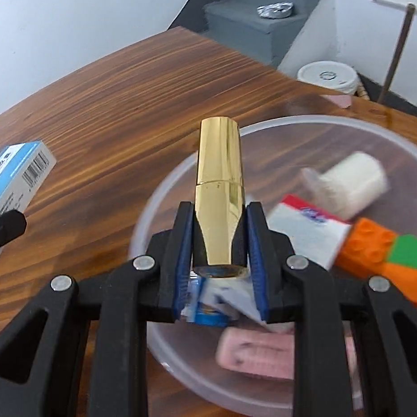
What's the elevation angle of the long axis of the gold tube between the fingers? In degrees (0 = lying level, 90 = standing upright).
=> 13°
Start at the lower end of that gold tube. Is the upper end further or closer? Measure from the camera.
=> Further
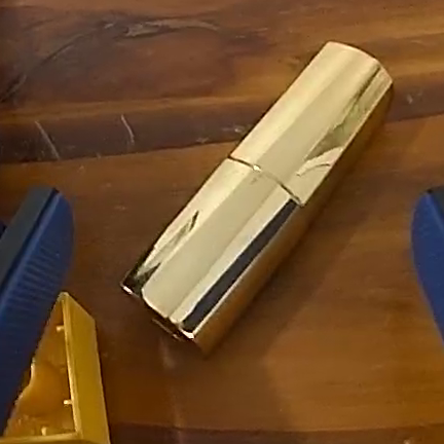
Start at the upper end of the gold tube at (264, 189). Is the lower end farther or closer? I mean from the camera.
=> Closer
